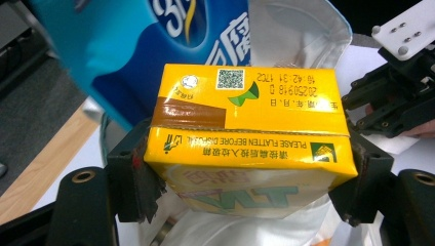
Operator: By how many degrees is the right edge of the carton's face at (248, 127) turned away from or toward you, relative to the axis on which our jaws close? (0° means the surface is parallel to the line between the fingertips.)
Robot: 3° toward
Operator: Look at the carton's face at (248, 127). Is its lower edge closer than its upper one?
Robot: yes
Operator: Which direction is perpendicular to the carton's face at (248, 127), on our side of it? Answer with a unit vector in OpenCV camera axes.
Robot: [-0.05, -0.43, -0.90]
